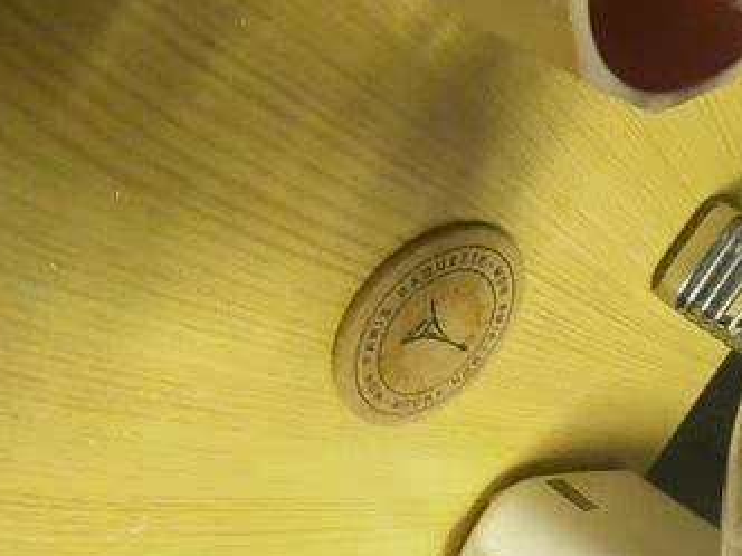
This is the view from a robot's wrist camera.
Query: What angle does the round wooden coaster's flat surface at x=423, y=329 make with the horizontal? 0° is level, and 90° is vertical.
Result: 1 degree
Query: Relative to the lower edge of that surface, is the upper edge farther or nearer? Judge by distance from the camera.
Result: Nearer
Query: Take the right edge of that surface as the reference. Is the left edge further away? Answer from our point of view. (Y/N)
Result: N
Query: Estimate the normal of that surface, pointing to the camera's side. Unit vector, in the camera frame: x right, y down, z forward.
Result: x=0.55, y=0.43, z=-0.71
